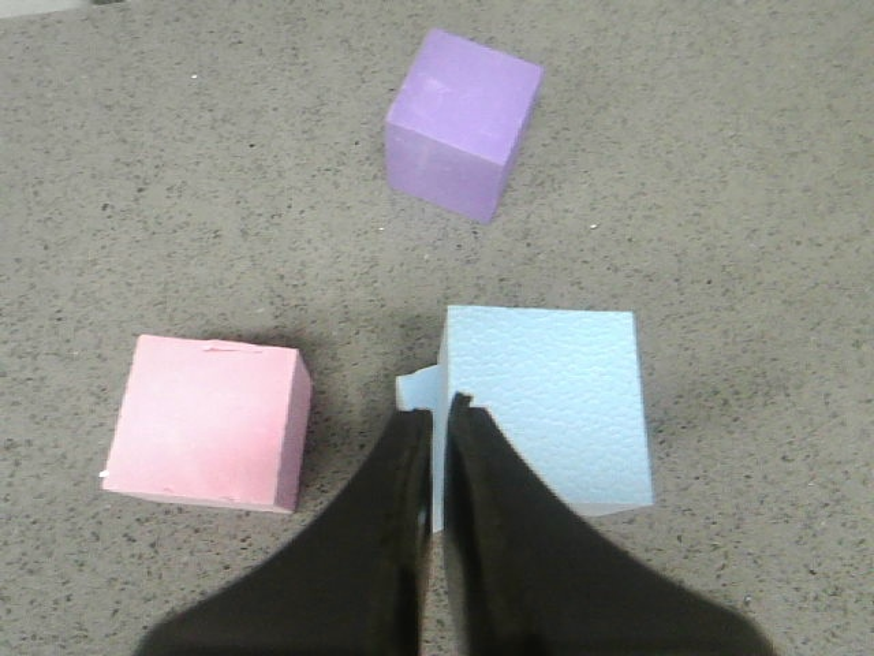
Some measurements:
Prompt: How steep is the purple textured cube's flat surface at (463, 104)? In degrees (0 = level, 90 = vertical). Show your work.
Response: Normal (right, down, forward): [0.07, -0.31, -0.95]
Up: [0.07, -0.32, -0.95]
Result: 0 degrees

